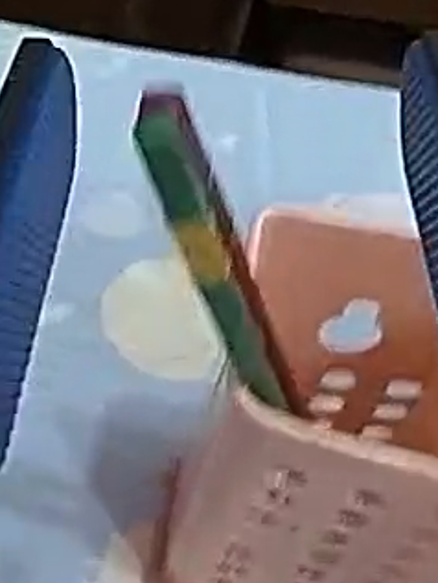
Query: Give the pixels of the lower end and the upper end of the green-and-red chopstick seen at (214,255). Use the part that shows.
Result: (279,419) and (152,89)
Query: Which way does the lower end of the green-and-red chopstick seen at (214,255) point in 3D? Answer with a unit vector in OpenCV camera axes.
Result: x=0.22, y=0.56, z=0.80
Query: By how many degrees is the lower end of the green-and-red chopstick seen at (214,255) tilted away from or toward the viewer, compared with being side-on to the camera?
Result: 53° away
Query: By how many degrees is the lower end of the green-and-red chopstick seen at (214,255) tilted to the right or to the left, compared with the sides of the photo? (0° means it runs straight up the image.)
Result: 21° right
